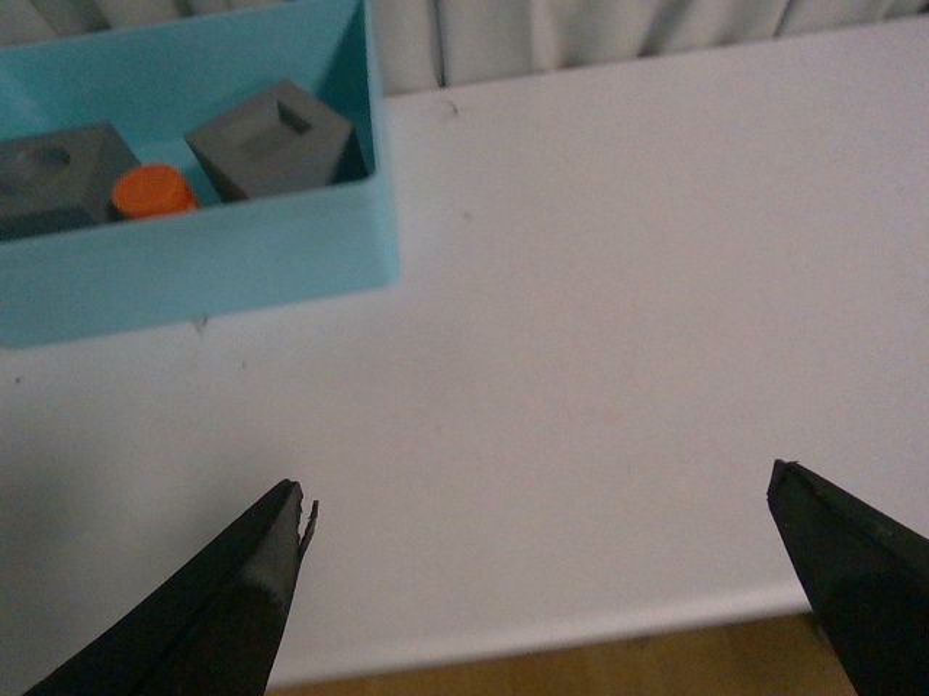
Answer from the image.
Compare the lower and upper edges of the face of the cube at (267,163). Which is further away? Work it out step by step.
Normal (right, down, forward): [-0.03, -0.51, -0.86]
Result: Upper.
